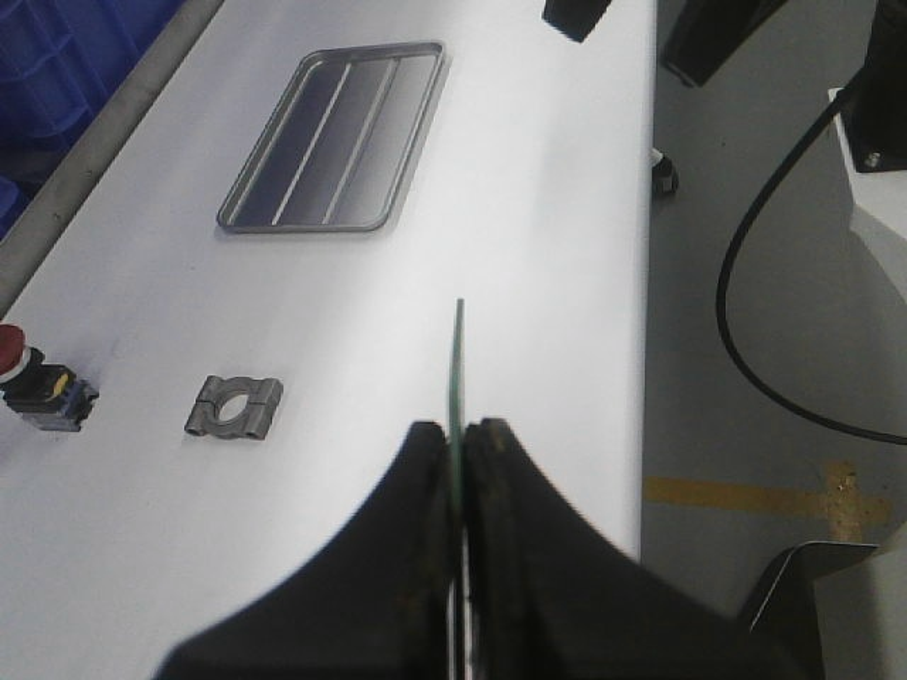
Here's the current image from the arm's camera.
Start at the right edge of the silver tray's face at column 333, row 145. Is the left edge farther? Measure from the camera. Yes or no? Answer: yes
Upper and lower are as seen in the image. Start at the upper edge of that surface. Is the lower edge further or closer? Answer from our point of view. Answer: closer
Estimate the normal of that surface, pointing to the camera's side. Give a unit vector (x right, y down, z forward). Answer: x=-0.21, y=-0.57, z=-0.80
